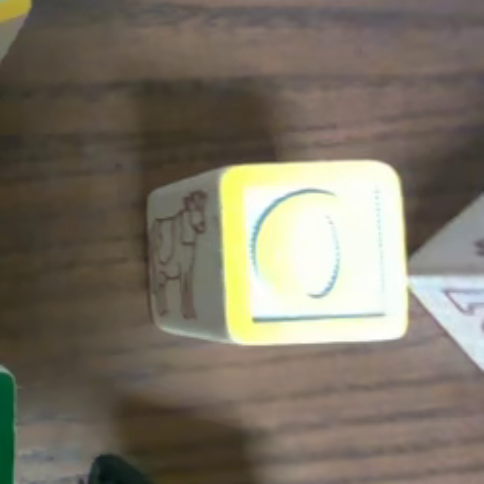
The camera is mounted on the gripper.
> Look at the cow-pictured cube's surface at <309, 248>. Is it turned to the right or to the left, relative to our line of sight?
Right.
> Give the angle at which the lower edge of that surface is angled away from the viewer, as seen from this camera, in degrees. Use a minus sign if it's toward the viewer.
-3
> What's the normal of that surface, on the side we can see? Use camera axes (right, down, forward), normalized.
x=0.49, y=-0.05, z=-0.87
